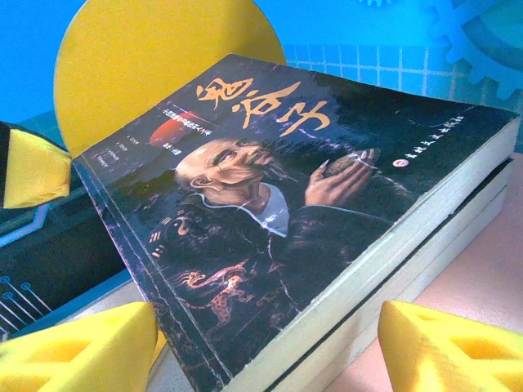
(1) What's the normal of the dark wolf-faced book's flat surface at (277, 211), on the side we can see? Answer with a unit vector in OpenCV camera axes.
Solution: [-0.31, -0.70, -0.64]
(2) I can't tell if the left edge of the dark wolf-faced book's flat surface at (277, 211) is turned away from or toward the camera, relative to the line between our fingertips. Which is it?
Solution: Away from the camera
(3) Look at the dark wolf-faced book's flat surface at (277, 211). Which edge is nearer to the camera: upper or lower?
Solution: The lower edge
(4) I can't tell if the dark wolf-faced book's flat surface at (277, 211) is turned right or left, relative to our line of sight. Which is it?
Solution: Left
